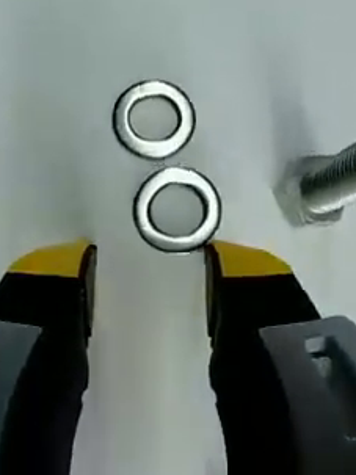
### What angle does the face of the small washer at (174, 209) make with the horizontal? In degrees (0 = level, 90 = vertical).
0°

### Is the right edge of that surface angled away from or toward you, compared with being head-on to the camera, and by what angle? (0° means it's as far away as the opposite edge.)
5° away

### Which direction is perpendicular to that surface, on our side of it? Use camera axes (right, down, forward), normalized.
(0.09, -0.02, -1.00)

